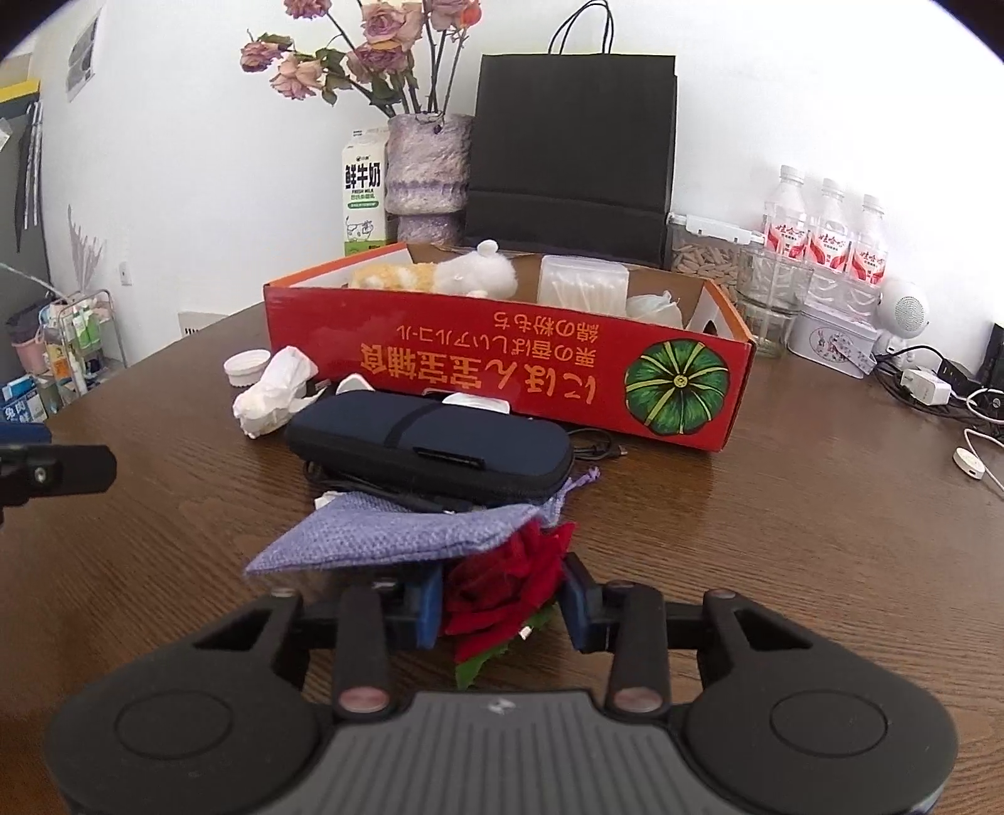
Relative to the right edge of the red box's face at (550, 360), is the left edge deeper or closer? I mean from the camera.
deeper

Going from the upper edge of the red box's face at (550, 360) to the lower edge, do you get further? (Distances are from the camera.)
yes

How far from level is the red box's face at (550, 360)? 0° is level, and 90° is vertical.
90 deg

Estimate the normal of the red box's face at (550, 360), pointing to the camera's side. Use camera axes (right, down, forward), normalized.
[-0.29, 0.46, -0.84]

